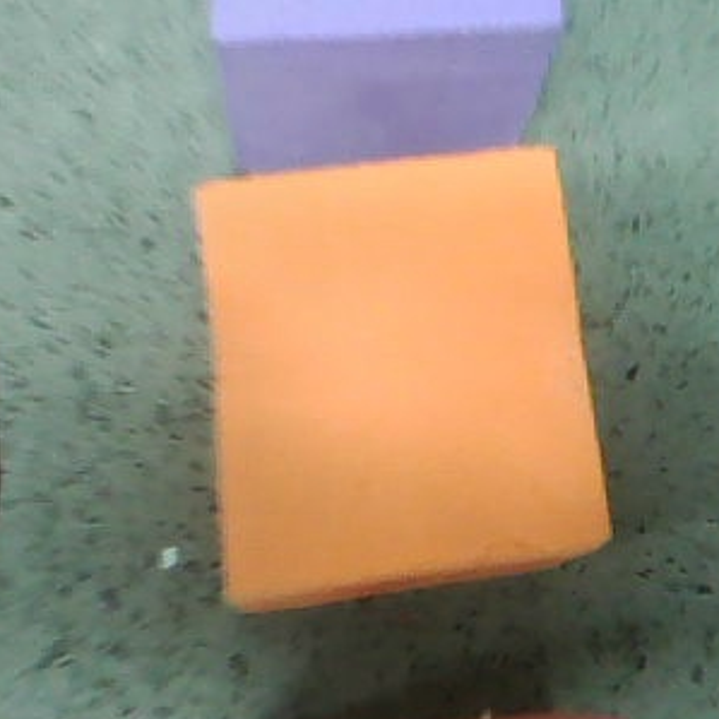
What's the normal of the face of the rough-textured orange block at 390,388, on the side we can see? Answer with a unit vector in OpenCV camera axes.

[0.01, -0.21, -0.98]

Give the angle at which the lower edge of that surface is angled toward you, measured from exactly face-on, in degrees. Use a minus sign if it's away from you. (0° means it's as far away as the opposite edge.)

11

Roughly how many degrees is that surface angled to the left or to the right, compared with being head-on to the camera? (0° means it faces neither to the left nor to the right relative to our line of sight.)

2 degrees to the right

